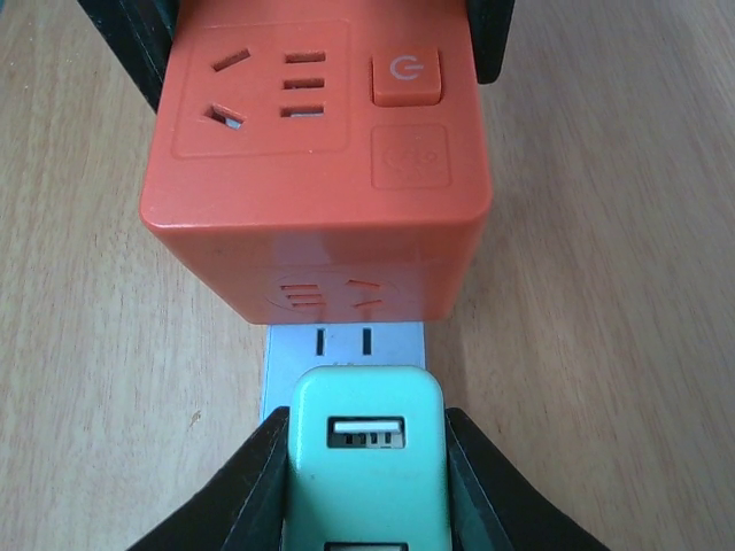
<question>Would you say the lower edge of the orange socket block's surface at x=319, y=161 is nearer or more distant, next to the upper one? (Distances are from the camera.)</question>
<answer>Nearer</answer>
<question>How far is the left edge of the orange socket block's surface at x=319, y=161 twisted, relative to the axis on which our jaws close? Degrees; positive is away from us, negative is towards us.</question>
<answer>3</answer>
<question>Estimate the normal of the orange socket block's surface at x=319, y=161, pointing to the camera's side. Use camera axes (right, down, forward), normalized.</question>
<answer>x=-0.06, y=-0.36, z=-0.93</answer>
